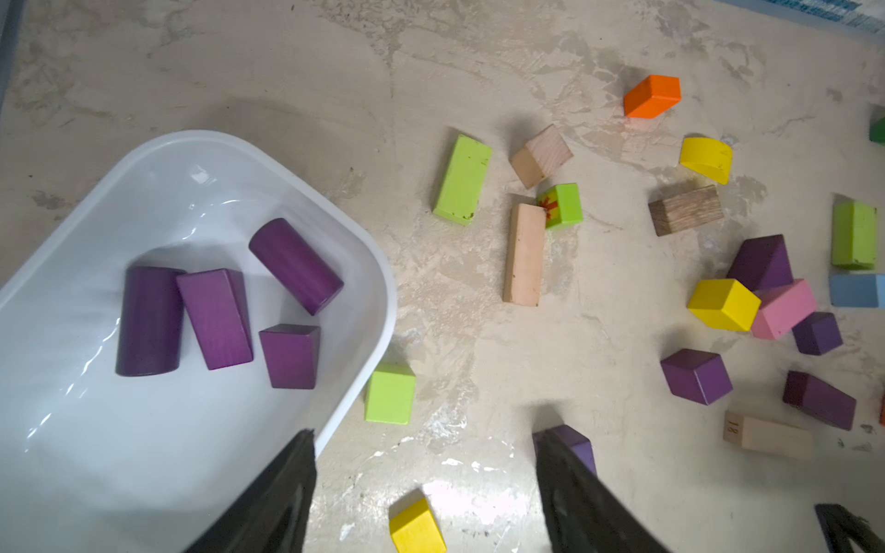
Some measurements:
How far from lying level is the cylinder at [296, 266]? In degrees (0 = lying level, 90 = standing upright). 1°
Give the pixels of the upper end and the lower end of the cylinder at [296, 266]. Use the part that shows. [261, 227] and [330, 302]
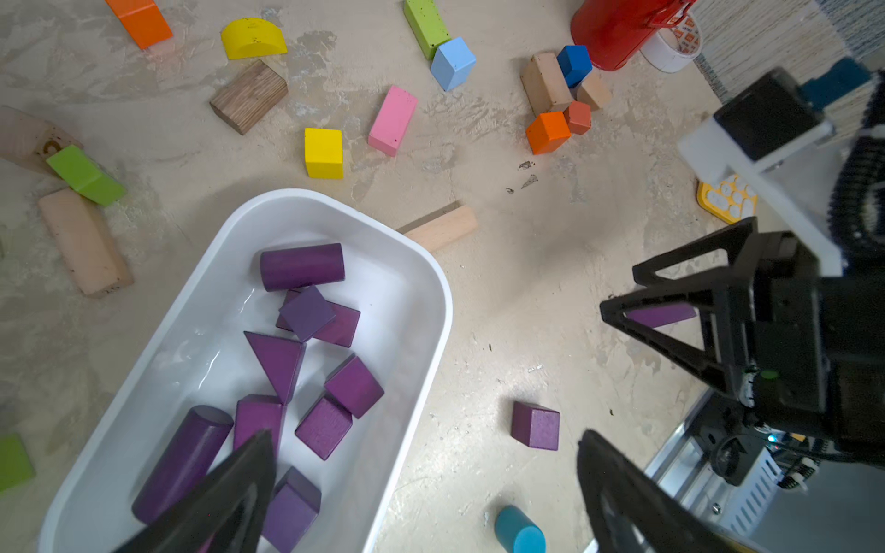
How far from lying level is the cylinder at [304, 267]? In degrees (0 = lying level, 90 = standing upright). 0°
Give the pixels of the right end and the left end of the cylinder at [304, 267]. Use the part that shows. [343, 261] and [260, 274]
